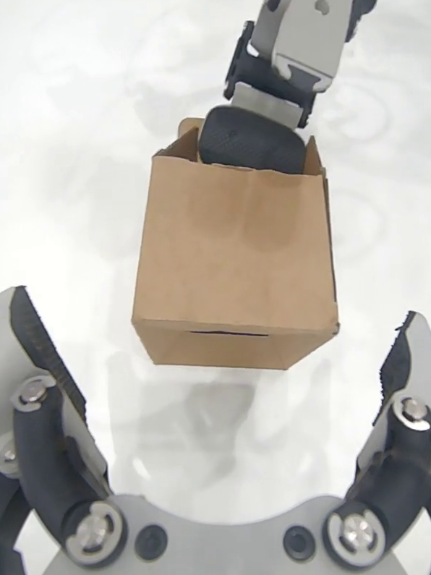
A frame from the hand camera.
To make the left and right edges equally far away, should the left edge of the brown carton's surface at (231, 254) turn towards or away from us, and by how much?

turn it 8 deg away from us

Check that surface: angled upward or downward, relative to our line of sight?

upward

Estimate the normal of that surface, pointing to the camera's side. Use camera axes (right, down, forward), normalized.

(0.08, -0.39, -0.92)

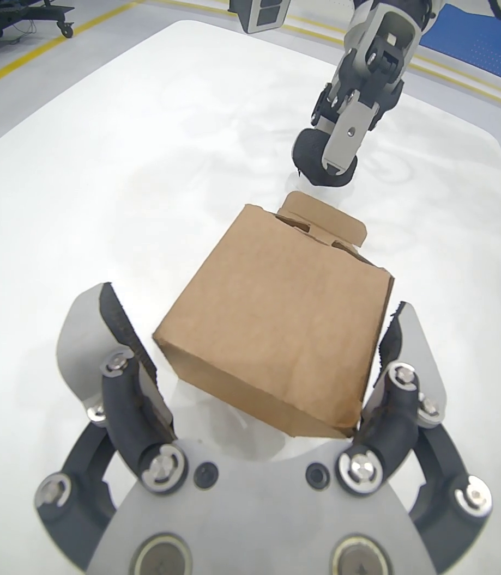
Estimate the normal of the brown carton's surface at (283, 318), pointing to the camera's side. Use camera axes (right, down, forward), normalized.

(0.13, -0.52, -0.85)

